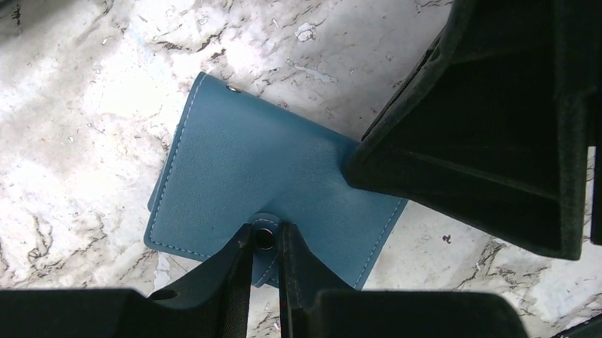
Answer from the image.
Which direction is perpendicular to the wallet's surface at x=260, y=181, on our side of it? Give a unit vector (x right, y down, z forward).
[0.12, 0.20, -0.97]
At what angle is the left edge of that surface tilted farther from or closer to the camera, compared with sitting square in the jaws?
3° closer to the camera
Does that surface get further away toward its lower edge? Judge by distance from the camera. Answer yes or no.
yes
